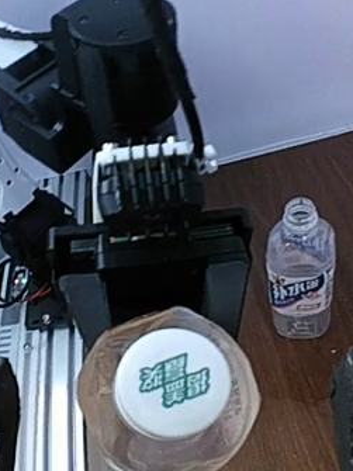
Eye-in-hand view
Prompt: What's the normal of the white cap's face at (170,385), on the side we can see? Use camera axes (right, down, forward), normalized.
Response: (0.01, -0.20, -0.98)

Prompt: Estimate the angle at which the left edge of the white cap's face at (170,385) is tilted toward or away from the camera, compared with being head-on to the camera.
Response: 0°

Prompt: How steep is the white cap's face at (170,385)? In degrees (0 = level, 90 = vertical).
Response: 32°

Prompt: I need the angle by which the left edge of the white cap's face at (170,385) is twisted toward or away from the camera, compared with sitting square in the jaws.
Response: 1° toward

